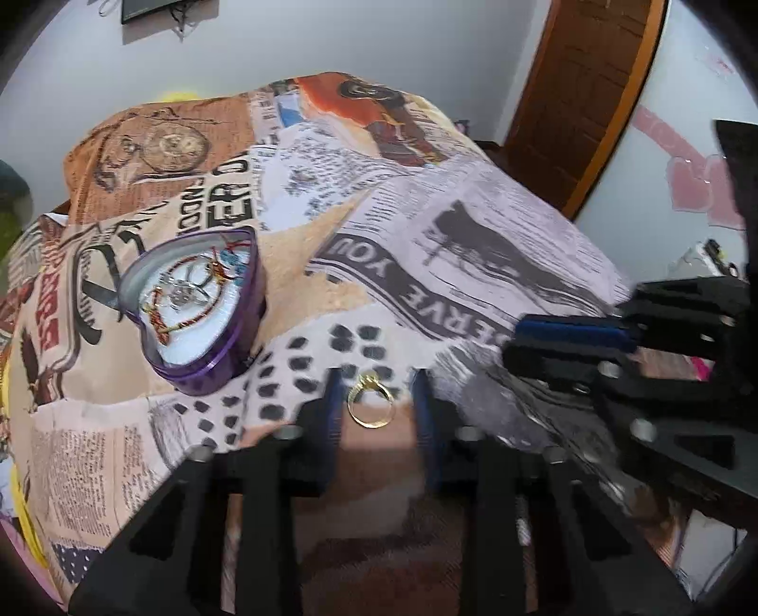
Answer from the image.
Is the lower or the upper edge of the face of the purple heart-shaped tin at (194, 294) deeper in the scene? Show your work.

Normal (right, down, forward): [0.11, -0.55, -0.83]
Result: Upper.

